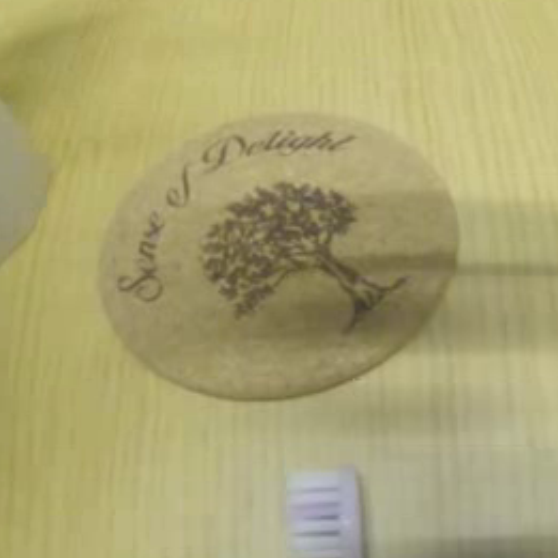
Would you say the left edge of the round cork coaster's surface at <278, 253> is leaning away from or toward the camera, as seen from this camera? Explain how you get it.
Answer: Normal (right, down, forward): (-0.15, -0.48, -0.86)
Result: Away
